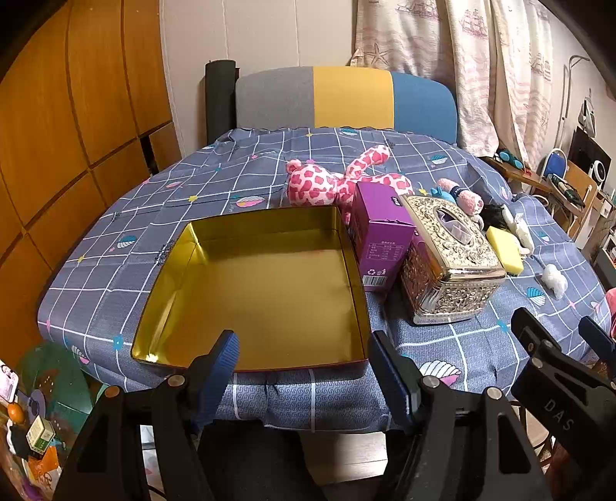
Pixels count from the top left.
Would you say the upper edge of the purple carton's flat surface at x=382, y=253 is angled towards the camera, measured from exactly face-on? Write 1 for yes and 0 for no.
1
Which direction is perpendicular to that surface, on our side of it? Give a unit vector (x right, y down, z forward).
(-0.02, 0.64, -0.77)
